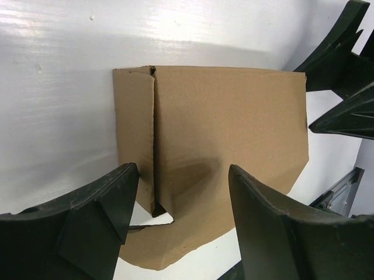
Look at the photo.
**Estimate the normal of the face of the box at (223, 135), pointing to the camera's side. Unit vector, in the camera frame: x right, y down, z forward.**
(0.63, 0.10, -0.77)

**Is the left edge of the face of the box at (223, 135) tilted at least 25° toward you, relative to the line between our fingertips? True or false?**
true

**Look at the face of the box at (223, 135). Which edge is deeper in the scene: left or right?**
right

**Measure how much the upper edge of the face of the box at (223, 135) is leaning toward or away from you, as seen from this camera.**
7° toward

